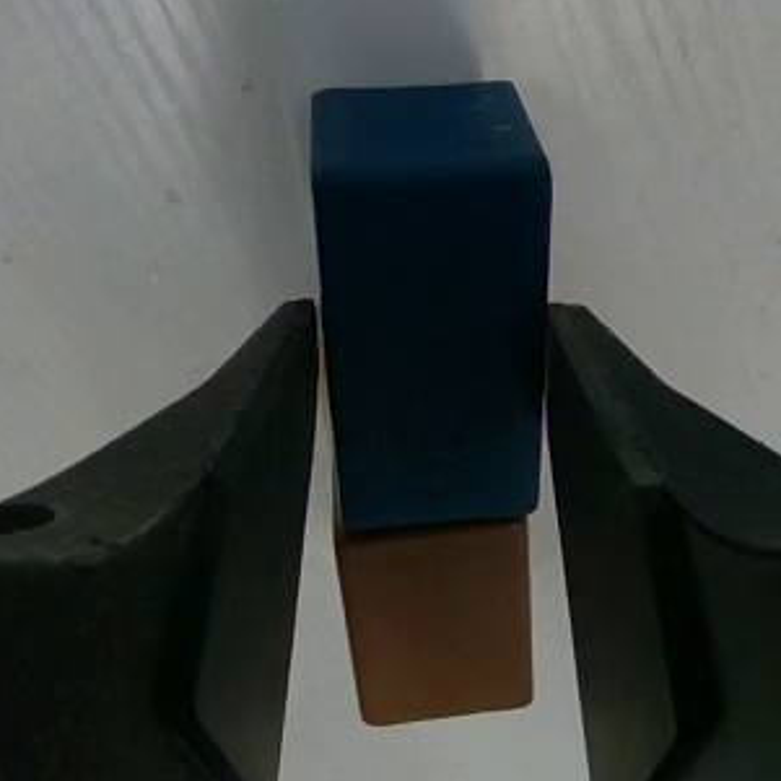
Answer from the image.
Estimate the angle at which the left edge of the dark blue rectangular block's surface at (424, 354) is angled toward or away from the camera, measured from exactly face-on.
7° toward

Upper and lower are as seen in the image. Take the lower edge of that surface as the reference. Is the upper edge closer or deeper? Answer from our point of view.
Closer

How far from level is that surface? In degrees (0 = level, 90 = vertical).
4°

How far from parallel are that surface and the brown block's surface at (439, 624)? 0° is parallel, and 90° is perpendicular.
1°

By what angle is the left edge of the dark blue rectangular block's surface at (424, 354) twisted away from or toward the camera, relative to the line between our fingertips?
7° toward

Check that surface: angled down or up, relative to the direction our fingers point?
Up

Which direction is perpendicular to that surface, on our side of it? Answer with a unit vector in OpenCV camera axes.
[0.08, 0.58, -0.81]

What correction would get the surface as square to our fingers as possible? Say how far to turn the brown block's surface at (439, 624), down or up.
Turn it 26° down

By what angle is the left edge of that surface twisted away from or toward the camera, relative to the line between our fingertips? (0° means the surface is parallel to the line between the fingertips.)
6° toward

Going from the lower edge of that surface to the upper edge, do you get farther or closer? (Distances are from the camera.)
Closer

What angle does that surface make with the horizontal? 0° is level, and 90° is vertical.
3°

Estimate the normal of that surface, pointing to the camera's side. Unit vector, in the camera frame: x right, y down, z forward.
[0.06, 0.58, -0.81]

